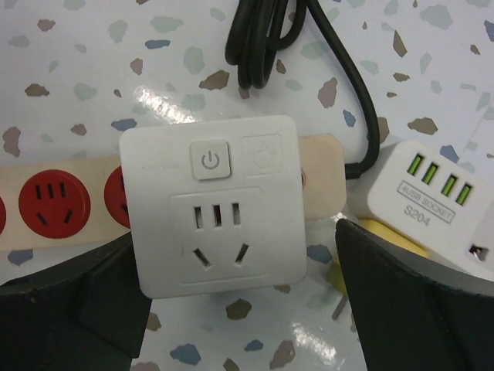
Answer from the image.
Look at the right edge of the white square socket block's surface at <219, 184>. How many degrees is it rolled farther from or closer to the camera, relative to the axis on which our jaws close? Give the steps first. Normal (right, down, forward): (0.02, 0.01, -1.00)
Line between the fingertips: (1.00, 0.00, -0.02)
Result: Farther by 2°
